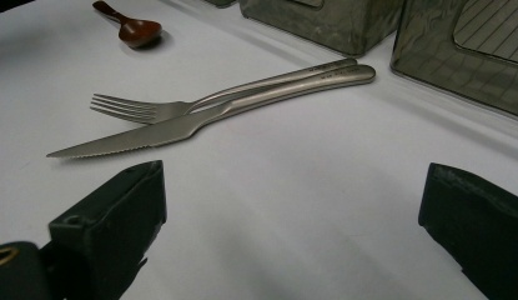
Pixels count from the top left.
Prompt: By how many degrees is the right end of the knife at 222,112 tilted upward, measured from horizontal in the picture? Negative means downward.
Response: 17

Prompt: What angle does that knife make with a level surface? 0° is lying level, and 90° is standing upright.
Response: 0°

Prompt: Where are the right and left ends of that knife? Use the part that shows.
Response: 373,65 and 51,165

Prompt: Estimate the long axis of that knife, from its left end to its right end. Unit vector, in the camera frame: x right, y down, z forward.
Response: [0.95, -0.31, 0.07]

